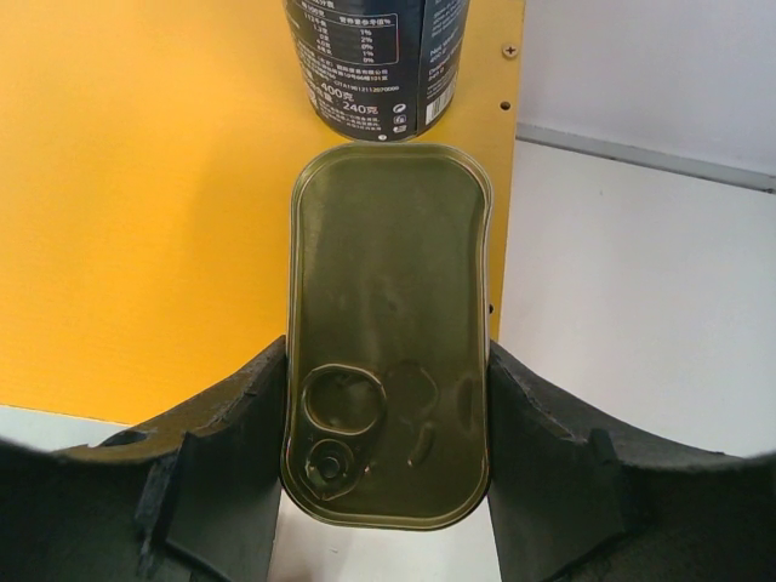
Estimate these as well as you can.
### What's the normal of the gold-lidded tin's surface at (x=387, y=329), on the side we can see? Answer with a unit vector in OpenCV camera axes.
x=-0.12, y=-0.13, z=-0.98

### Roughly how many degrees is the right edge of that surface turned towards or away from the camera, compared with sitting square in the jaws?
7 degrees towards the camera

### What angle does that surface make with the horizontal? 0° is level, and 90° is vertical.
10 degrees

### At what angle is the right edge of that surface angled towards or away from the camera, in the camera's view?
7 degrees towards the camera

